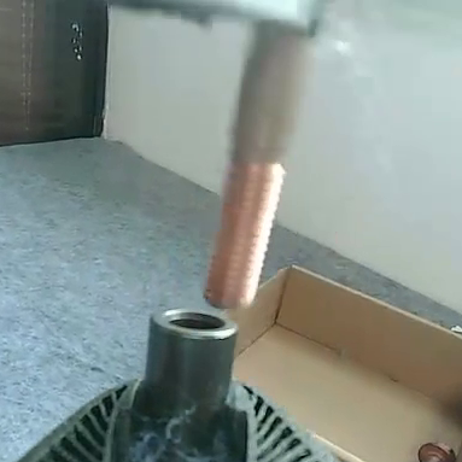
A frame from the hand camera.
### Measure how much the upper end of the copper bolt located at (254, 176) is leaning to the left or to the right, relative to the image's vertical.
to the right by 10°

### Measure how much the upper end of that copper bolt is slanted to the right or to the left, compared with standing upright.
0°

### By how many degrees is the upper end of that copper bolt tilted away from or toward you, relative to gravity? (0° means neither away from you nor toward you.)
away from me by 5°

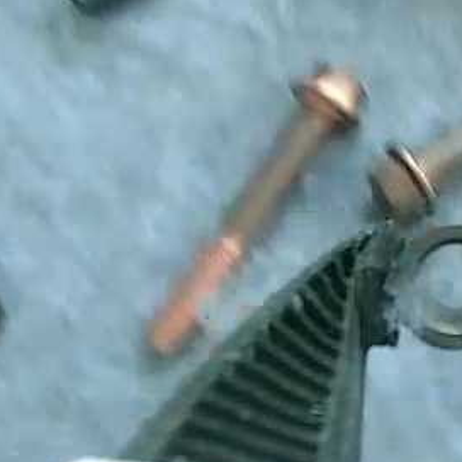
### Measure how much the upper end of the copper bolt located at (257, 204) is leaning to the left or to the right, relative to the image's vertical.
to the right by 35°

